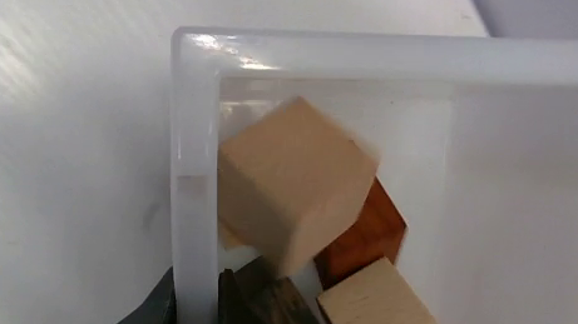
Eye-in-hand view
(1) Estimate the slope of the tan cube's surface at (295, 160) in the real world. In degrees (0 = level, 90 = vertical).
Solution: 35 degrees.
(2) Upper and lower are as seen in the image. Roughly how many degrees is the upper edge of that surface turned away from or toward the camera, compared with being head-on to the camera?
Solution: 30 degrees away.
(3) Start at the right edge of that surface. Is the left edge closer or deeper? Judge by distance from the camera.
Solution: Closer.
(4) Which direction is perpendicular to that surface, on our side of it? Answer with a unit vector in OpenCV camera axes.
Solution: [0.24, -0.48, -0.84]
